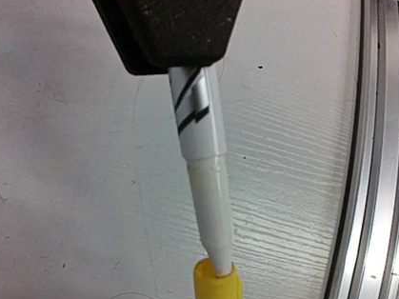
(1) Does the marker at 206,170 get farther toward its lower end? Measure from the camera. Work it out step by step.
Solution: Ends: lower 223,276; upper 190,64
Axis, upper to lower (right, down, forward): (0.16, 0.97, 0.17)
Result: Yep
